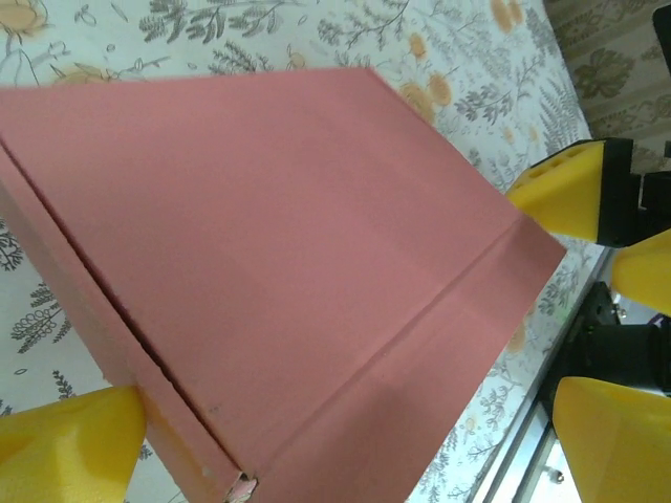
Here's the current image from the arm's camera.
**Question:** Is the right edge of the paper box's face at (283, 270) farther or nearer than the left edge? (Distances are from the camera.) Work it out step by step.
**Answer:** Normal (right, down, forward): [0.42, -0.59, -0.69]
Result: farther

